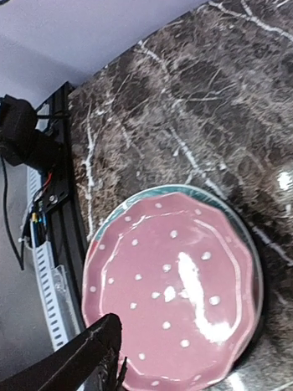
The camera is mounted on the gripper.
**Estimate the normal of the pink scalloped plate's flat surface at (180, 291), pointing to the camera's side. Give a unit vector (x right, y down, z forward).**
x=-0.65, y=-0.33, z=-0.68

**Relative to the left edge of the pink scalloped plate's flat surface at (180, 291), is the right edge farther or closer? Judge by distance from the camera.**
closer

